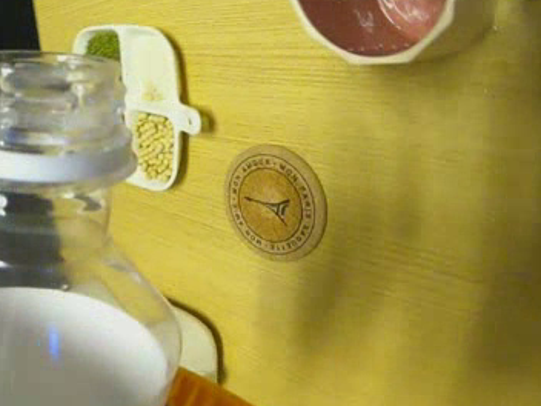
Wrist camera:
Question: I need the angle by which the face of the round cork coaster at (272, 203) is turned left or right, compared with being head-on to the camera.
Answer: left by 38 deg

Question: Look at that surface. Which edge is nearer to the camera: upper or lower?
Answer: the upper edge

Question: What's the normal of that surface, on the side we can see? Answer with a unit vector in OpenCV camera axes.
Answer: [-0.60, 0.23, -0.76]

